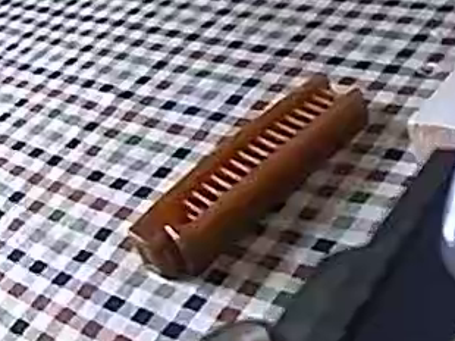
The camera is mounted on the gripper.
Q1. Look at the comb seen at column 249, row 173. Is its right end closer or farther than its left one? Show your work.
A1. Ends: right column 357, row 83; left column 144, row 264
Axis, left to right (right, down, forward): [0.72, -0.57, 0.39]
Result: Farther

